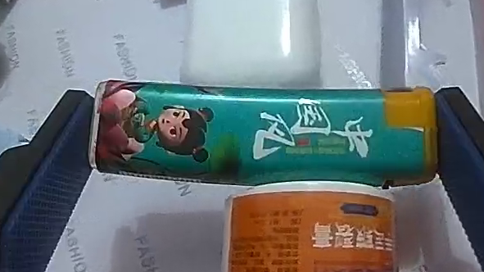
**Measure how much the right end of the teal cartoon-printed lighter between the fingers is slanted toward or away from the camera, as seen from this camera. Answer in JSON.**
{"direction": "toward", "degrees": 3}

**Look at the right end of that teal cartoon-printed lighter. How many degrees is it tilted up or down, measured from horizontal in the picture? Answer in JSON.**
{"direction": "down", "degrees": 2}

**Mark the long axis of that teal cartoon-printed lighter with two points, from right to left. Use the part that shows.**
column 440, row 137 and column 92, row 124

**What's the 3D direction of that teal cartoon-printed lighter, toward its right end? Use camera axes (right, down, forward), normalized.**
[0.99, 0.05, -0.09]

